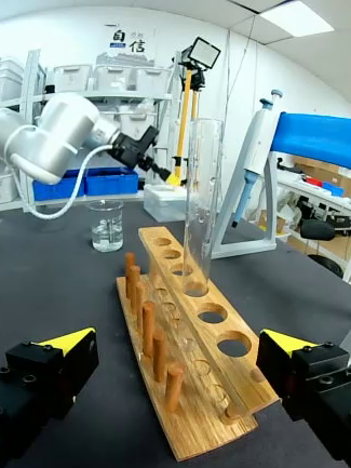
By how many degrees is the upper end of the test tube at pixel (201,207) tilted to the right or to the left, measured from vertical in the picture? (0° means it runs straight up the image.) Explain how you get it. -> Ends: upper (206,118); lower (193,296)
Result: 4° right
